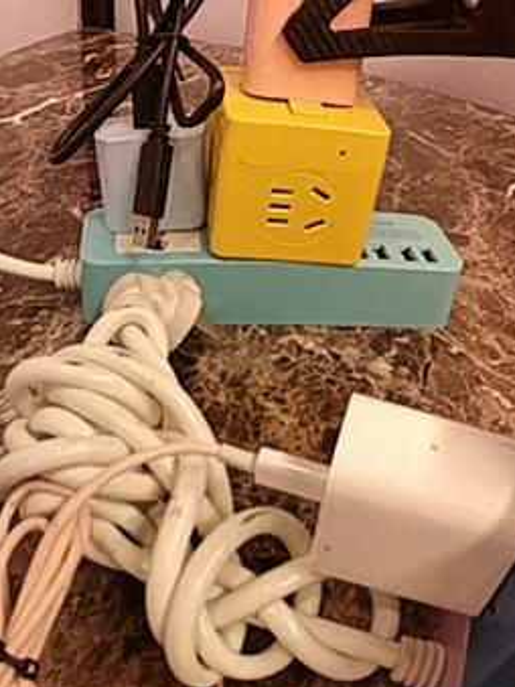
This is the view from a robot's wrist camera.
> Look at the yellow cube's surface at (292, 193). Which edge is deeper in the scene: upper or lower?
the lower edge
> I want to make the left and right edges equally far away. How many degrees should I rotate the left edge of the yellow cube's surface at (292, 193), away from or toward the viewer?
turn it 9° away from the viewer
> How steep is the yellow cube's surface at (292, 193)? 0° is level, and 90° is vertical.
89°
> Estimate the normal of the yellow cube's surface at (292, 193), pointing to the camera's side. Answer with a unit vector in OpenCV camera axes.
(0.09, 0.63, -0.77)
